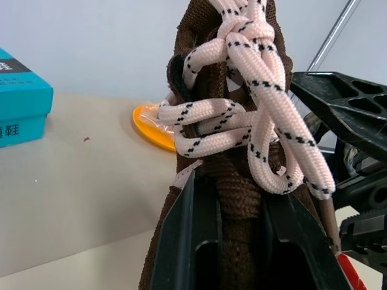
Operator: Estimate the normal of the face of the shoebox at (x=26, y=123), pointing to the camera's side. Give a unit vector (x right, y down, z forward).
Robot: [0.73, 0.63, -0.28]
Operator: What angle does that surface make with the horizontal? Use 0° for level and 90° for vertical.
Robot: 83°
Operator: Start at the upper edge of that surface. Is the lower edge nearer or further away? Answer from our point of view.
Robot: Further away
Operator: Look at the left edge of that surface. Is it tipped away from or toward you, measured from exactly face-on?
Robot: Toward
